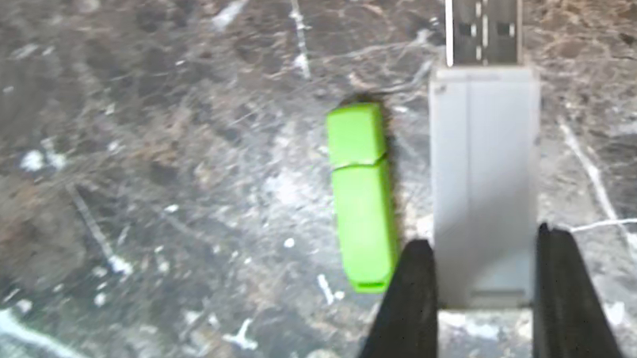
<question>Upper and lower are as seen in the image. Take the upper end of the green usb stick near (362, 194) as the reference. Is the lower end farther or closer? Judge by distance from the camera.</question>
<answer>Farther</answer>
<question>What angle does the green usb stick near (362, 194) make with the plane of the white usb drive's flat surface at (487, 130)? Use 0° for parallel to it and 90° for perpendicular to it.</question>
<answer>11°</answer>
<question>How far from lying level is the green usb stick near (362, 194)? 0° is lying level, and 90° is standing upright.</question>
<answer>1°</answer>
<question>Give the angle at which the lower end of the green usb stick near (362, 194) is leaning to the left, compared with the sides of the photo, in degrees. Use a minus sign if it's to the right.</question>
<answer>-6</answer>
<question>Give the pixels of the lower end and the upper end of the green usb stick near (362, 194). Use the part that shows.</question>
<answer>(373, 294) and (353, 104)</answer>
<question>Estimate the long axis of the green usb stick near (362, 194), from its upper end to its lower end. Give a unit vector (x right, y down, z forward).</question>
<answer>(0.15, 0.95, 0.28)</answer>
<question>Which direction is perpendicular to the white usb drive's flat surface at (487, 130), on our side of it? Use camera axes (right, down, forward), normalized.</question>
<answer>(-0.23, 0.48, -0.85)</answer>
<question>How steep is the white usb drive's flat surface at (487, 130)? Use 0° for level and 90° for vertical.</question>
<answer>16°</answer>
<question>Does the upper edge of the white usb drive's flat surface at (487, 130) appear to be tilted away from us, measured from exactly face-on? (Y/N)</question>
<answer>N</answer>
